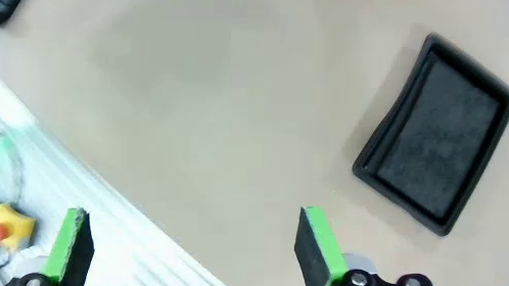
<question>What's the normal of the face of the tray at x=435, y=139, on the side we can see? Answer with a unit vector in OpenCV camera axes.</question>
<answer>[-0.16, -0.08, -0.98]</answer>
